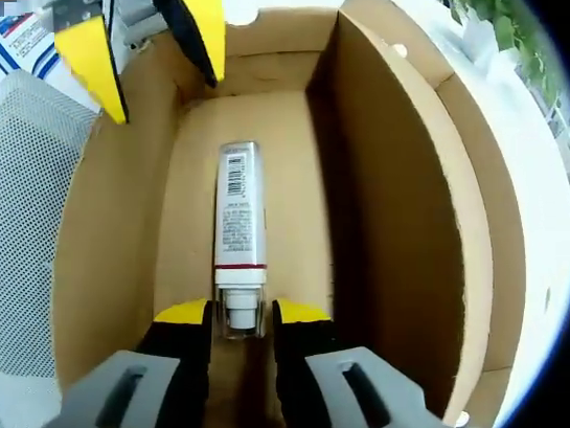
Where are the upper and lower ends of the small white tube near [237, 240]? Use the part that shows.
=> [236, 142] and [239, 337]
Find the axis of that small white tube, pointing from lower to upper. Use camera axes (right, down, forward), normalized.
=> x=-0.09, y=-0.95, z=0.31
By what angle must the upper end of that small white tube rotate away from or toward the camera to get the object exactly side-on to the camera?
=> turn it toward the camera by 15°
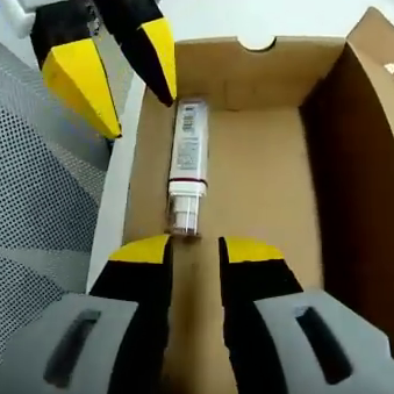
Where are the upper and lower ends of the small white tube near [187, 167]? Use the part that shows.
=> [191, 98] and [184, 235]
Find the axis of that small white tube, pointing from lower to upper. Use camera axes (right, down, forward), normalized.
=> x=0.03, y=-0.97, z=0.23
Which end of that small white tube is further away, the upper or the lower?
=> upper
